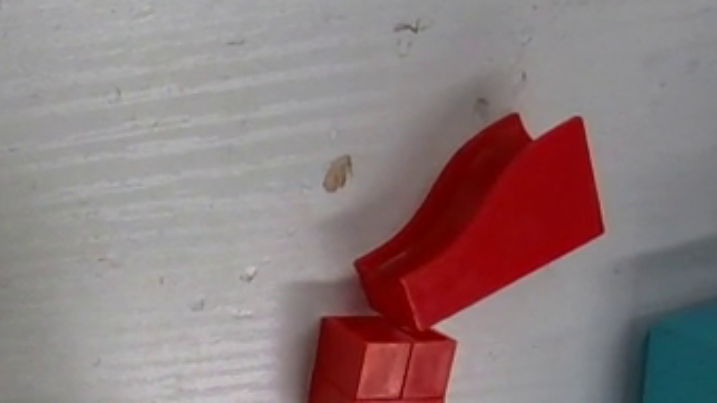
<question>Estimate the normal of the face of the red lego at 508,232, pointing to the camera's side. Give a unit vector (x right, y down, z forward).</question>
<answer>[0.37, 0.09, -0.92]</answer>
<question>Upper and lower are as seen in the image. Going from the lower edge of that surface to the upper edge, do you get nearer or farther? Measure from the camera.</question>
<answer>Nearer.</answer>
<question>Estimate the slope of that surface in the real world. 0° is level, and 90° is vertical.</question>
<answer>7 degrees.</answer>
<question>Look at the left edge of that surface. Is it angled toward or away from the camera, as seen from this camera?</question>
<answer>Toward the camera.</answer>
